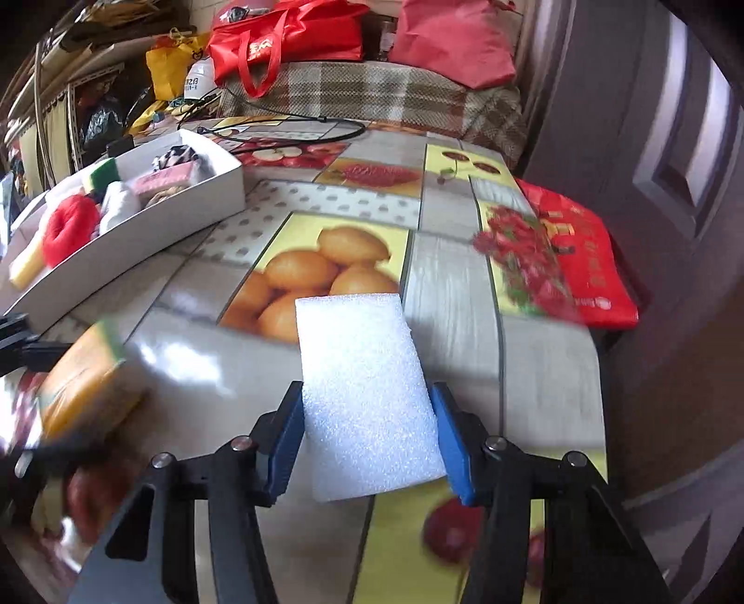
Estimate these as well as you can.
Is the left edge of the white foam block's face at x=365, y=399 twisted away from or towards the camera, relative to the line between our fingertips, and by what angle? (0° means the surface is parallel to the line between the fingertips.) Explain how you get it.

Normal (right, down, forward): x=0.05, y=-0.59, z=-0.81
Line between the fingertips: x=1.00, y=0.00, z=0.01
Result: Towards by 2°.

